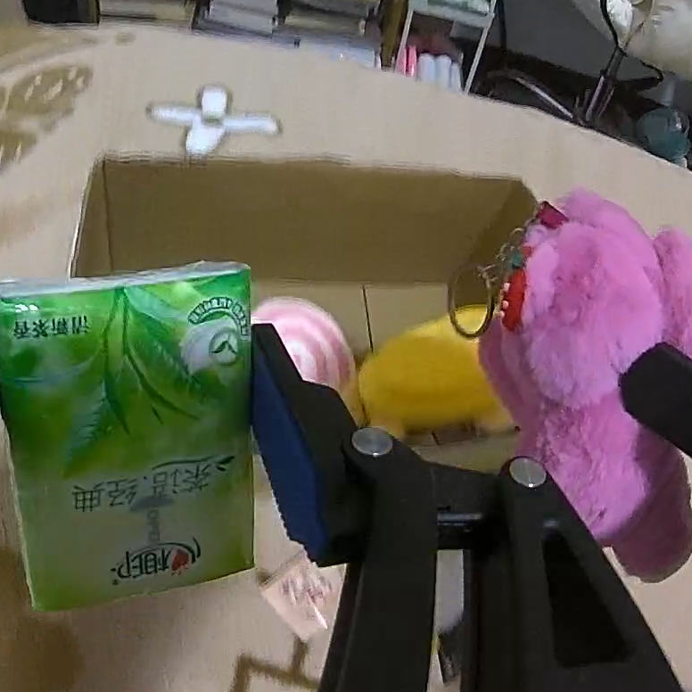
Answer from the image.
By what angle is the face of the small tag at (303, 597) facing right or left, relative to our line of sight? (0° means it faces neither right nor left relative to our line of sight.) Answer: right by 14°
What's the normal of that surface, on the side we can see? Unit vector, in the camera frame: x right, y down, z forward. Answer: (0.27, -0.48, -0.84)
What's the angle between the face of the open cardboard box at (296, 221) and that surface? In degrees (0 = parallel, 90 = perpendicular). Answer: 87°
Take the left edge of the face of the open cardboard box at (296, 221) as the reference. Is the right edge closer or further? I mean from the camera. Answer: further
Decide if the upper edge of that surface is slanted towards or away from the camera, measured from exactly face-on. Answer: towards the camera
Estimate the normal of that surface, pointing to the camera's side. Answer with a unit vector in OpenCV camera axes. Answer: (0.13, 0.90, -0.42)
